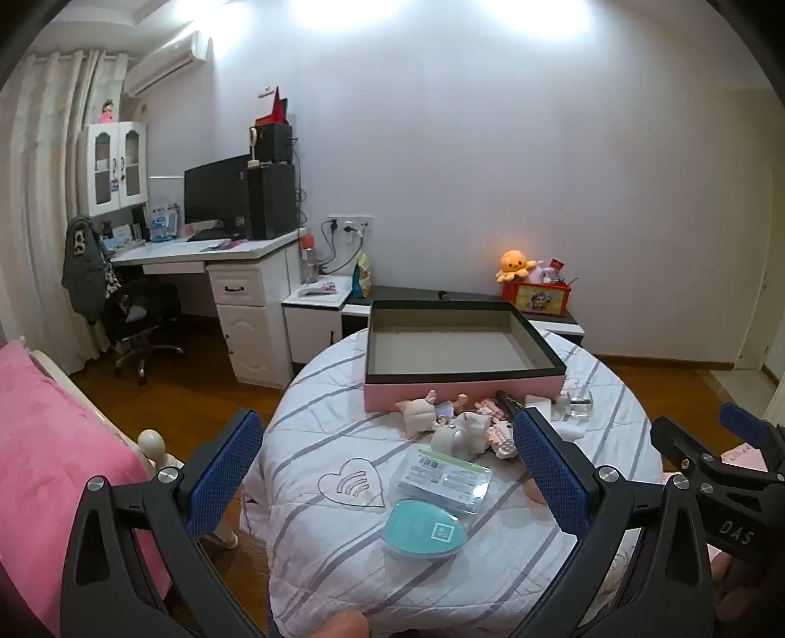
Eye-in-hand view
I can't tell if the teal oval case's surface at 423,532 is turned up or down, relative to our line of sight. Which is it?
up
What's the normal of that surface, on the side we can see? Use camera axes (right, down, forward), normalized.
(0.06, -0.87, -0.49)
